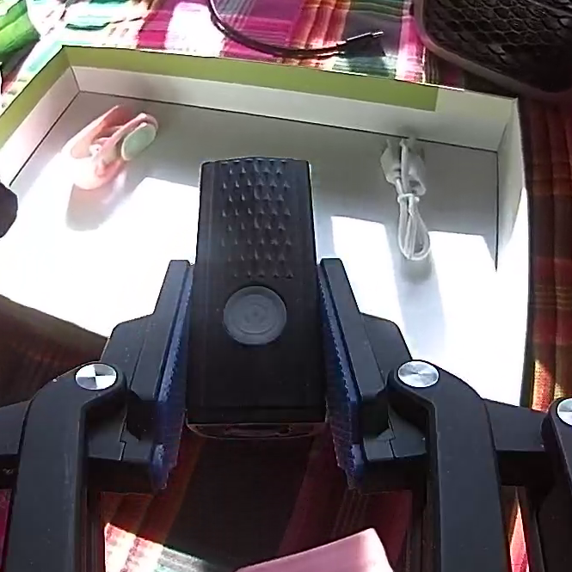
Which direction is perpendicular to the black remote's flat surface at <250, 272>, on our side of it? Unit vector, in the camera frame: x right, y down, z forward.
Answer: [0.01, -0.34, -0.94]
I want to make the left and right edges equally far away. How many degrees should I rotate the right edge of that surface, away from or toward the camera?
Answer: turn it 3° away from the camera
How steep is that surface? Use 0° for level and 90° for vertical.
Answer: 9°
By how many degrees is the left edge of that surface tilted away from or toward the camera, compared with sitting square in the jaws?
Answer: 4° away from the camera
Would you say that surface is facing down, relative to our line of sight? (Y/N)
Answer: N
